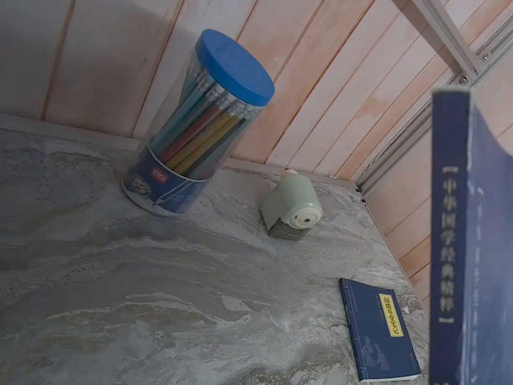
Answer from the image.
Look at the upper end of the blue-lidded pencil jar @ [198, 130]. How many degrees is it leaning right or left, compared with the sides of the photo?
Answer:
Right by 31°
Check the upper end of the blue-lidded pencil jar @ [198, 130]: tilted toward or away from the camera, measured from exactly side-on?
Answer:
Toward
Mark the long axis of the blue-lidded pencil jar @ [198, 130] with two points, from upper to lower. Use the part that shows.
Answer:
[246, 49] and [149, 210]
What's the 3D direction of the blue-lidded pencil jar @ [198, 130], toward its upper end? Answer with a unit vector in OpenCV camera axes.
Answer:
[0.49, -0.63, -0.61]
